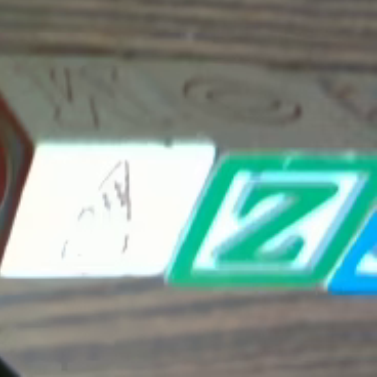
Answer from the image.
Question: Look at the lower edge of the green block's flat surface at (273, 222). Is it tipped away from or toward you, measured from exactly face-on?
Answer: away from me

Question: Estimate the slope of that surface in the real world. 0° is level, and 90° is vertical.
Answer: 1 deg

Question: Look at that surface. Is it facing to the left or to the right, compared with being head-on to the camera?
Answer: to the right

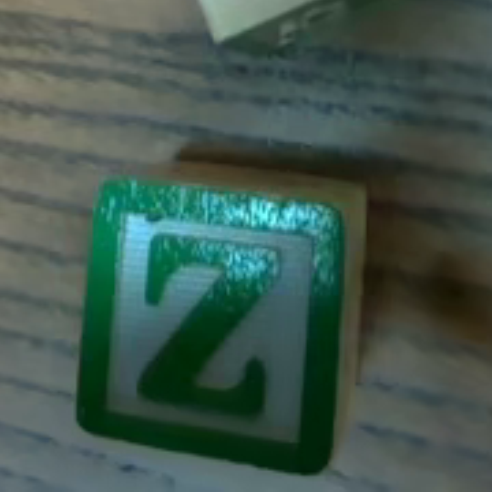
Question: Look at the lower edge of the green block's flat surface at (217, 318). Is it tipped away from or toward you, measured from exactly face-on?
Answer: away from me

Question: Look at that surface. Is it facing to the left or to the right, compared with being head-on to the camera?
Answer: to the left

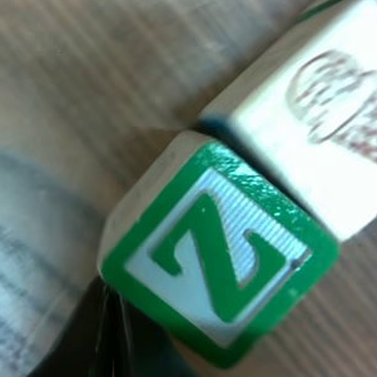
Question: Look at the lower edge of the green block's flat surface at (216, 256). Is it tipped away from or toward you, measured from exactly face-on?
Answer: away from me

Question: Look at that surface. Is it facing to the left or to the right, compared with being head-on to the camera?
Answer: to the right

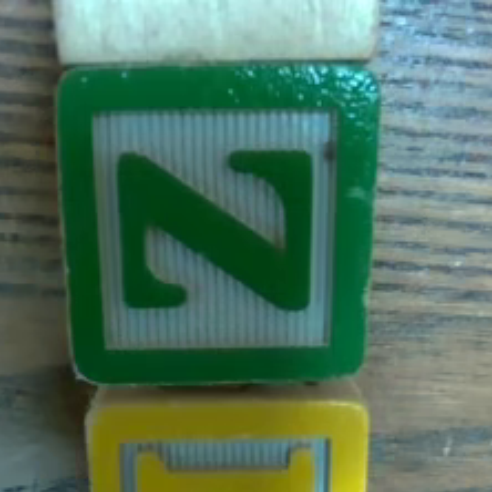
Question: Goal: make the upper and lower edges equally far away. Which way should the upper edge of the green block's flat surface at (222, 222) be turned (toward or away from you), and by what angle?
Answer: turn it 4 deg away from me

